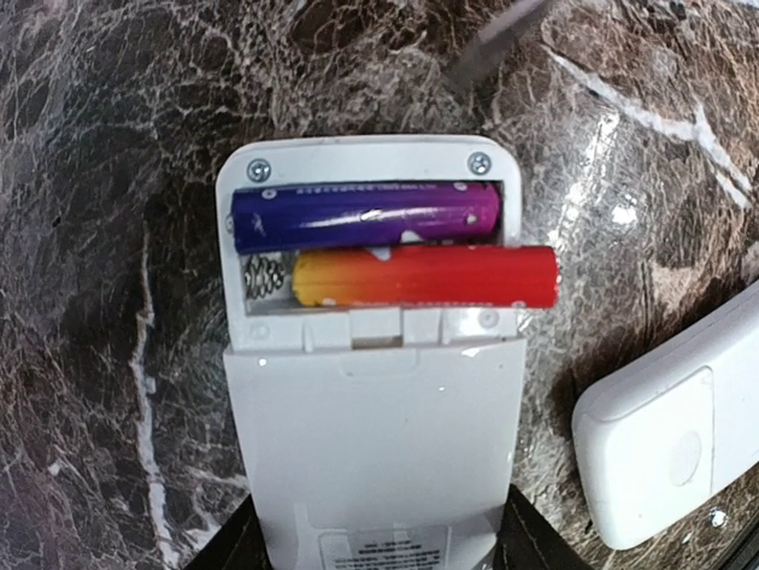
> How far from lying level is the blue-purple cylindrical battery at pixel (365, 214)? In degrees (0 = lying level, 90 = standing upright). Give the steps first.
Ends: right (499, 212); left (232, 222)
Axis, left to right (right, down, forward): [0.99, -0.05, 0.10]
Up: [0.02, 0.20, -0.98]
Result: 5°
